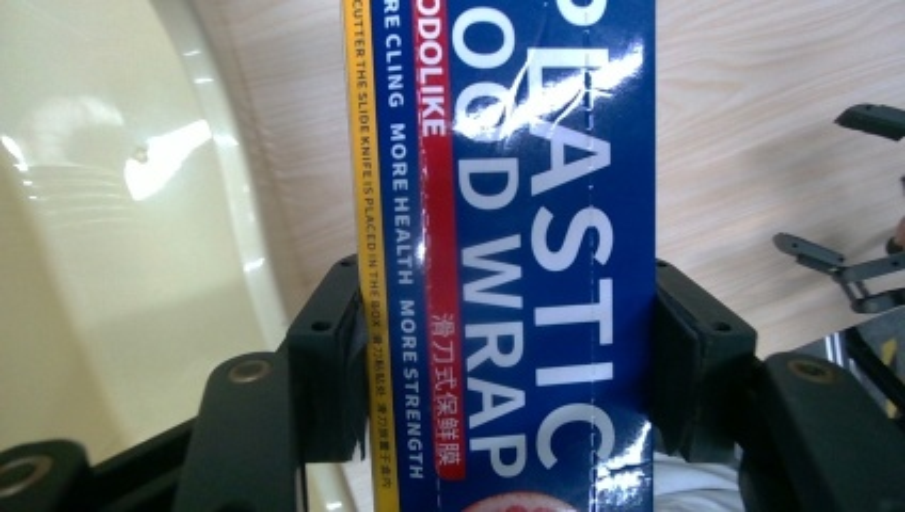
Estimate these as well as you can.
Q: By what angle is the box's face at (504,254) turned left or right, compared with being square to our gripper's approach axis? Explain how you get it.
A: Normal (right, down, forward): (0.07, 0.08, -0.99)
Fingers: (0.00, -0.30, 0.95)
Result: right by 4 degrees
